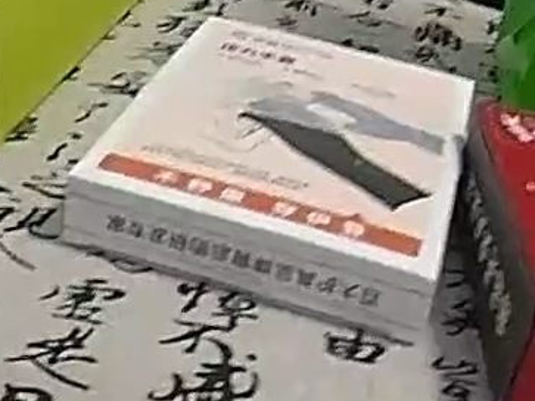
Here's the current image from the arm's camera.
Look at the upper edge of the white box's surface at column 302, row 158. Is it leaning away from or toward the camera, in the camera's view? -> away from the camera
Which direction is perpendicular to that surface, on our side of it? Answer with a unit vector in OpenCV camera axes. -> [0.17, -0.85, -0.50]
